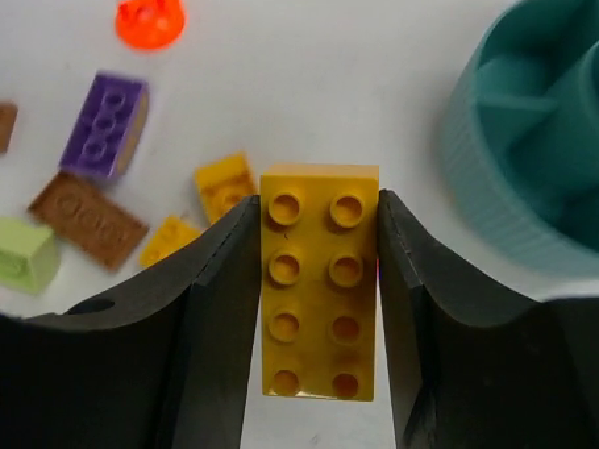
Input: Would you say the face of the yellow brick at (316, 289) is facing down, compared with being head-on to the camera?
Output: yes
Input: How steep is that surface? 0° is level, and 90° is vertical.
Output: 25°
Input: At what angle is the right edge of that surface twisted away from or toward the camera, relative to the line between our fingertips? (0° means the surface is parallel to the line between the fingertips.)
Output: 2° toward
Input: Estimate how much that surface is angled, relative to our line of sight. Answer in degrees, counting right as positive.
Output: -5
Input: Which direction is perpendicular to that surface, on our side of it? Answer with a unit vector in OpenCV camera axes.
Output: (-0.11, 0.22, -0.97)
